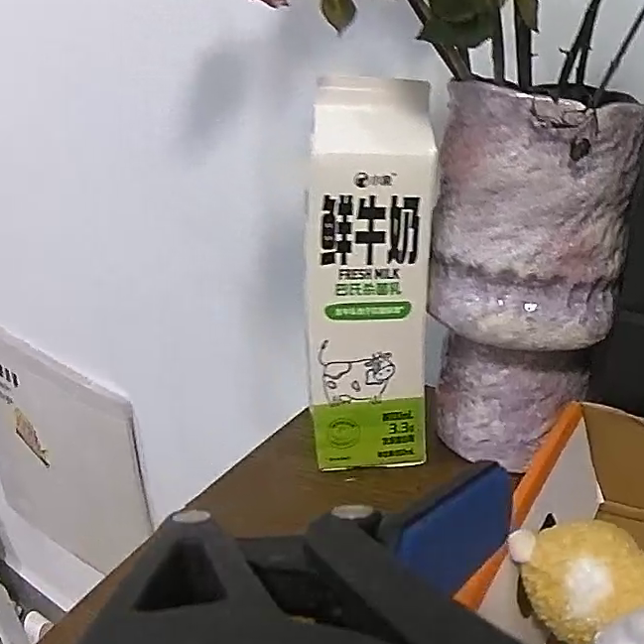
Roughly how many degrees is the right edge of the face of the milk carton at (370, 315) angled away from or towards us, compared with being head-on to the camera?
away from us by 7 deg
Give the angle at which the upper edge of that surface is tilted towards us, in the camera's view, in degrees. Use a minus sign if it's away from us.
21
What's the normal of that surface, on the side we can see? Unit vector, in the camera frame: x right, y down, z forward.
x=0.05, y=0.36, z=-0.93
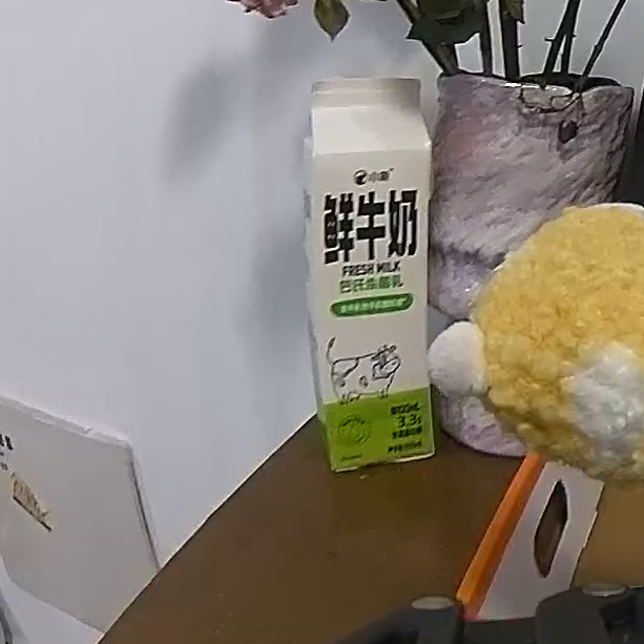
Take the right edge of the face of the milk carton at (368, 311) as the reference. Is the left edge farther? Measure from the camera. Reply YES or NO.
NO
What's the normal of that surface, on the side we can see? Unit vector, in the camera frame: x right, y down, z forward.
x=0.09, y=0.32, z=-0.94
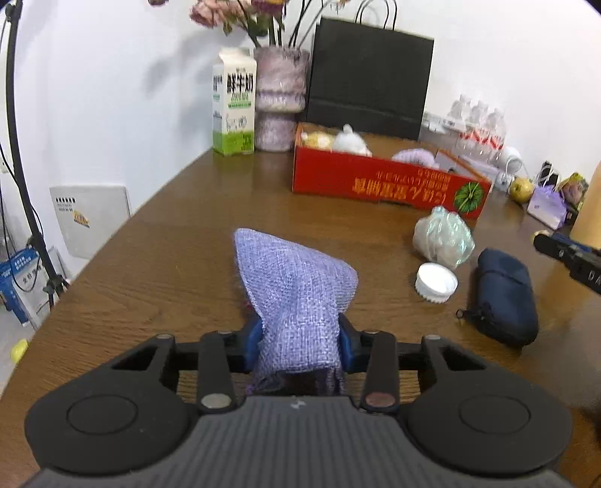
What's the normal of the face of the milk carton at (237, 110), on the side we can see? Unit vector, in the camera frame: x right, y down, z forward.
x=0.57, y=0.48, z=-0.67
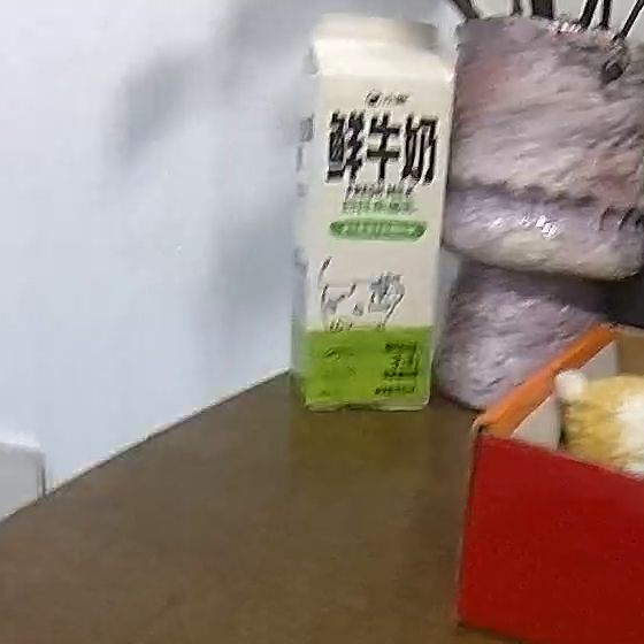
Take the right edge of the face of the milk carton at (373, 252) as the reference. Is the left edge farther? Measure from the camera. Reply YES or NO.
NO
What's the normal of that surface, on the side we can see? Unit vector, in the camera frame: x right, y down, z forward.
x=0.14, y=0.20, z=-0.97
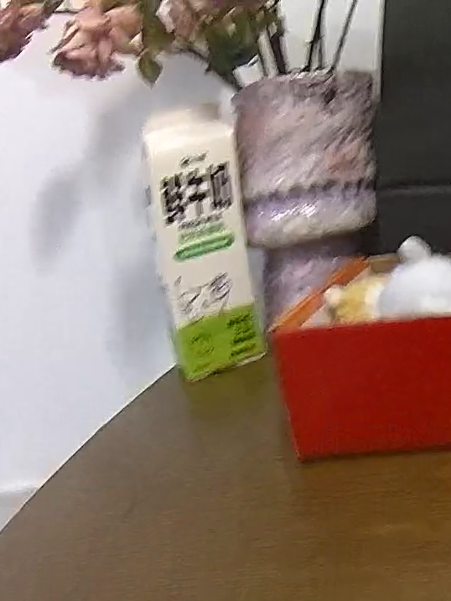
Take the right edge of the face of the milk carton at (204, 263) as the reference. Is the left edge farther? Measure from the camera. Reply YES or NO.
NO
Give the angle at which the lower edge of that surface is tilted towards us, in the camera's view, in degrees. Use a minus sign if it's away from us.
-1
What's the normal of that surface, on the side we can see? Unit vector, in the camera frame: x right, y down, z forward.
x=0.22, y=0.08, z=-0.97
